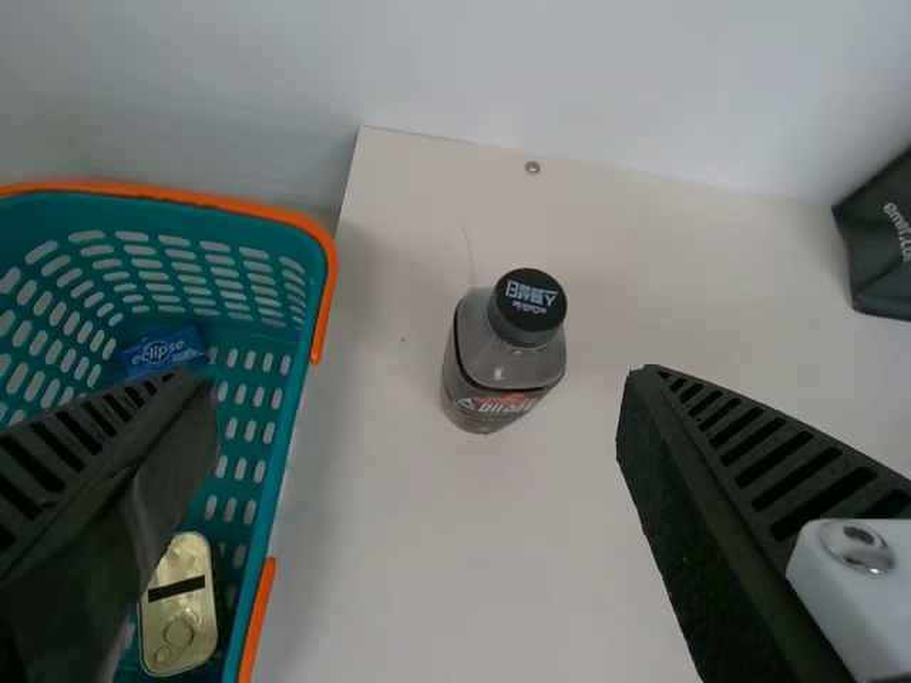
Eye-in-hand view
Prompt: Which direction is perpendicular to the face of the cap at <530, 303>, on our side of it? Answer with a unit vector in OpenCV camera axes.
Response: (0.11, -0.31, -0.95)

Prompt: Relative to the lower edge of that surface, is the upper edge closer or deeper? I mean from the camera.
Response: deeper

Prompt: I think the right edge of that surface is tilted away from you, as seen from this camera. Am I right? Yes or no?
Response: yes

